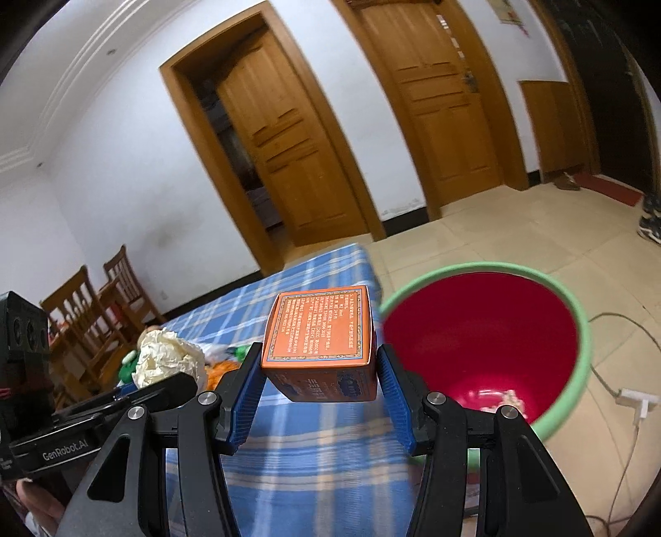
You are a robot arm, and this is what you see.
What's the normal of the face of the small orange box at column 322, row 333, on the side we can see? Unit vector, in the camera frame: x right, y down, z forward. (-0.20, -0.72, -0.67)
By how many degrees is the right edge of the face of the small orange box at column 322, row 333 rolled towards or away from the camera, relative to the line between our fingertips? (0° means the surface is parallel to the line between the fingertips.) towards by 13°
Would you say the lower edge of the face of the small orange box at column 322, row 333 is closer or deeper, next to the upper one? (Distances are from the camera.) closer
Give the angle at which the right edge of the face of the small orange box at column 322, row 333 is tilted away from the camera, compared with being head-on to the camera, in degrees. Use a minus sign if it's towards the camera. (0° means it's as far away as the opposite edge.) -15
